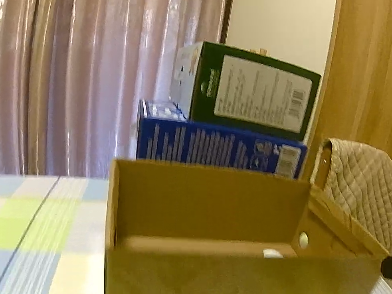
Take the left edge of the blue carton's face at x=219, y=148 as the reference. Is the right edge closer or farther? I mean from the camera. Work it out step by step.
Normal (right, down, forward): [0.18, 0.27, -0.94]
Result: Farther
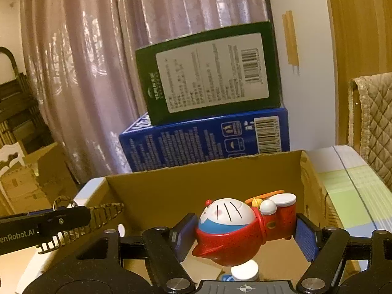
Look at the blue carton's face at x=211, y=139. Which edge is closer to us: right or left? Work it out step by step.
Normal (right, down, forward): [-0.22, 0.43, -0.88]
Result: Right
